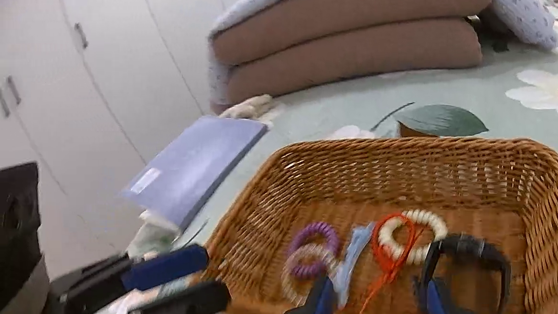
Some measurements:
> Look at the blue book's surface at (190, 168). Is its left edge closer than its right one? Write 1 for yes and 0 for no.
0
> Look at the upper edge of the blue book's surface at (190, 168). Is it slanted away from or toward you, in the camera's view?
Away.
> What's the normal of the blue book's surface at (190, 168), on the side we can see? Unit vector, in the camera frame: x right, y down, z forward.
[-0.15, -0.75, -0.64]
